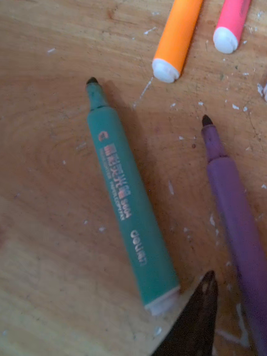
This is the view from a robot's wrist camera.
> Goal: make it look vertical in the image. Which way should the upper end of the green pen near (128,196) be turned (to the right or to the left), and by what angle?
Turn it right by 18°.
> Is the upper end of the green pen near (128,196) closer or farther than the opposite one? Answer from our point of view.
Farther.
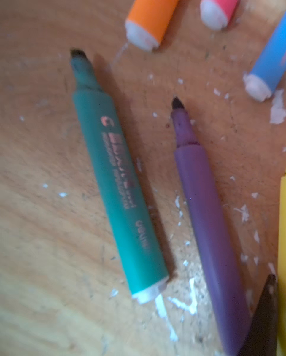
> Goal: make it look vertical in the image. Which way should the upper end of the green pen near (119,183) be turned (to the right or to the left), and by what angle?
Turn it right by 17°.
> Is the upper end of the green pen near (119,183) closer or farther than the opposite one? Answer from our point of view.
Farther.
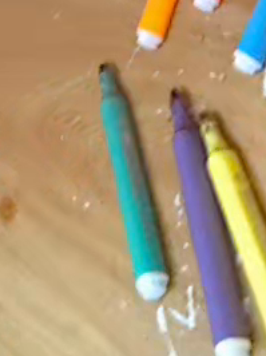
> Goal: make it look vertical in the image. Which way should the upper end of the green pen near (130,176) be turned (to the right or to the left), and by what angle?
Turn it right by 12°.
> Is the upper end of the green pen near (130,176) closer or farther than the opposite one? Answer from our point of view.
Farther.
